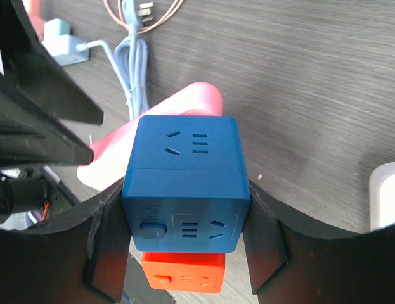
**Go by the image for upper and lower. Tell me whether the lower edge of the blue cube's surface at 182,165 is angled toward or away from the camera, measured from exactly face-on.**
toward

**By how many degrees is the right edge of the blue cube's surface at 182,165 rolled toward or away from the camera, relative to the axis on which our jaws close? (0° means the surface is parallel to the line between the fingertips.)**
0 degrees

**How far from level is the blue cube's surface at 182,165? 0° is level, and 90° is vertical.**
53 degrees

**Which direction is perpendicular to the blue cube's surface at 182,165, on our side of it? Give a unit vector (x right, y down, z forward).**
[0.02, -0.70, -0.71]

